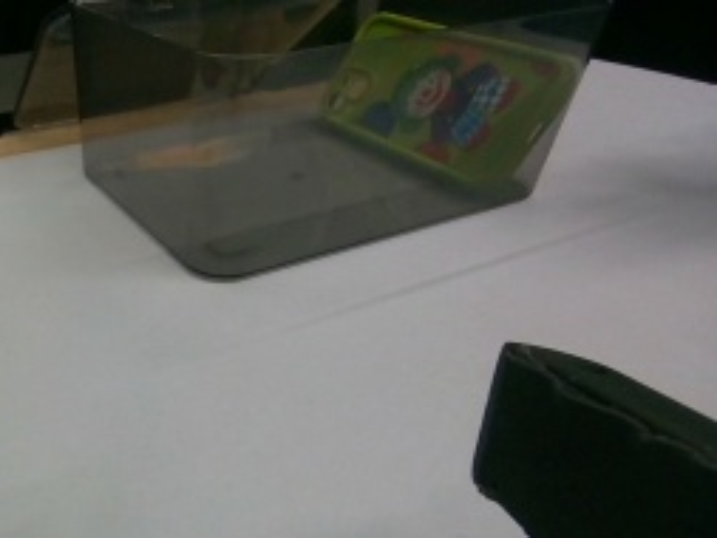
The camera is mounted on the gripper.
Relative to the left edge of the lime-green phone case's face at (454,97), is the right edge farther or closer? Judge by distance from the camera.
farther
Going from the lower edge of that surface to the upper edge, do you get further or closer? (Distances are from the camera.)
closer
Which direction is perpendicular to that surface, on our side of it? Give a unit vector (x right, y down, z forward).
x=0.66, y=0.47, z=-0.59
